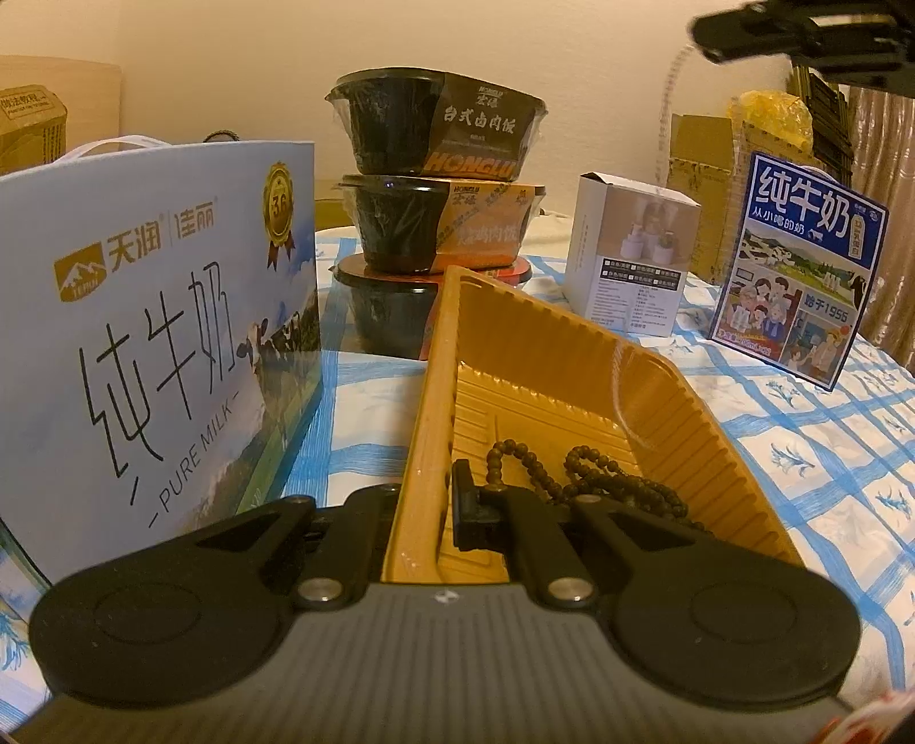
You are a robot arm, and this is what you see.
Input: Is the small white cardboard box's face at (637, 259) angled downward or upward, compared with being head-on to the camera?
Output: Down.
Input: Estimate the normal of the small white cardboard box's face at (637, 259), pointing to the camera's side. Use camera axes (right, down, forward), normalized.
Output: (-0.05, 0.49, -0.87)
